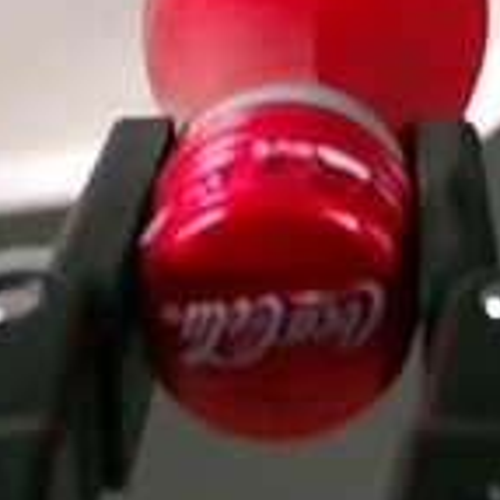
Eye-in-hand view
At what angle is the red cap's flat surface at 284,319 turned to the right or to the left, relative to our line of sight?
0°.
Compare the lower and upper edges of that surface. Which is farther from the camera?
Lower.
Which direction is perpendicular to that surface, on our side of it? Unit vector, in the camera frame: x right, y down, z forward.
(-0.03, 0.49, -0.87)
